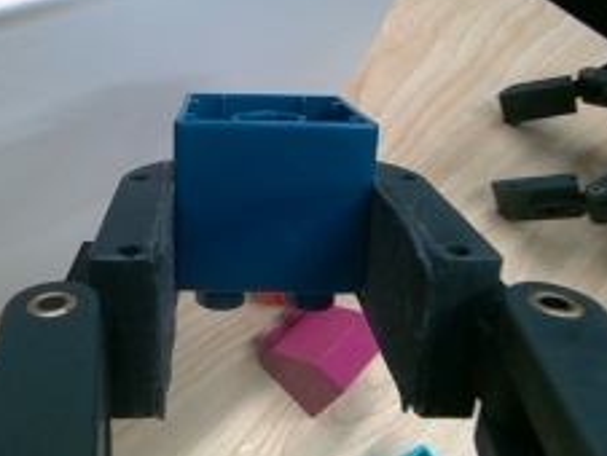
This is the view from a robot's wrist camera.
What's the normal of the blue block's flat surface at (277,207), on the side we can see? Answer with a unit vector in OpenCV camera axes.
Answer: (0.12, 0.36, -0.93)
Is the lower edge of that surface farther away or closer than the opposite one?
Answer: Farther away.
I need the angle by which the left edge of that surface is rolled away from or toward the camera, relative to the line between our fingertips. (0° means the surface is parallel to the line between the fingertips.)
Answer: 2 degrees away.
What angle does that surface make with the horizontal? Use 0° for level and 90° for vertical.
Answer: 56 degrees.
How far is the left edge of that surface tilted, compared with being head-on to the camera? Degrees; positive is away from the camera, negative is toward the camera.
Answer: -5
